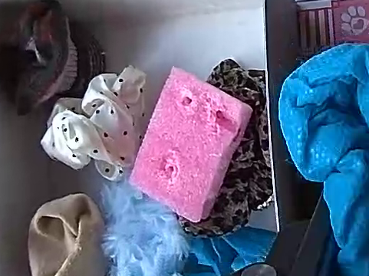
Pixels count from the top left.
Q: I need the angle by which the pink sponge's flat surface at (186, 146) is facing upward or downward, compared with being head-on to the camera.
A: 2° downward
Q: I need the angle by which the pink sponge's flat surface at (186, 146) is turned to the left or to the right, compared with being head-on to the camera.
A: 25° to the left
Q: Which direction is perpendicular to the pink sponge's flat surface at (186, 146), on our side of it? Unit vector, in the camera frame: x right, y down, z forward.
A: x=-0.42, y=0.01, z=-0.91
